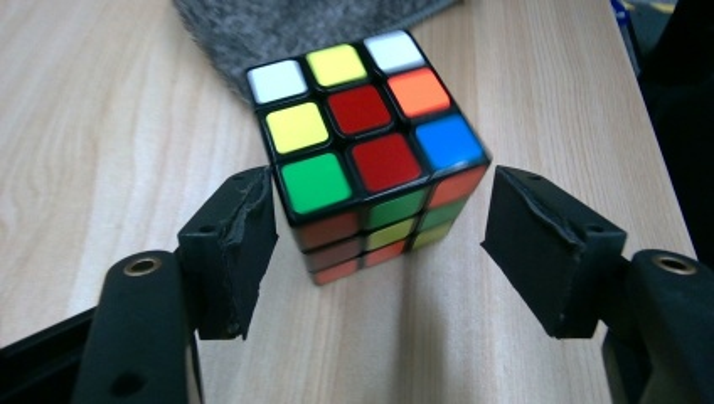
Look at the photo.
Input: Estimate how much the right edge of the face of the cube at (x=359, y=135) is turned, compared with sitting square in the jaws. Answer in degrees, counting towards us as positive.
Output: -1
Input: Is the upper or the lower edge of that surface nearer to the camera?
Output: The lower edge
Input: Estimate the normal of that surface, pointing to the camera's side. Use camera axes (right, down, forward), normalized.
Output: (0.01, -0.46, -0.89)
